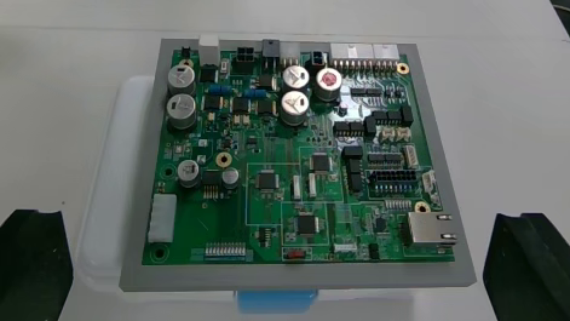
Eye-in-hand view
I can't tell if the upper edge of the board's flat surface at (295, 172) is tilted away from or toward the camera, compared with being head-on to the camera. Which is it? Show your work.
Normal (right, down, forward): x=0.07, y=-0.37, z=-0.92
Result: Away from the camera.
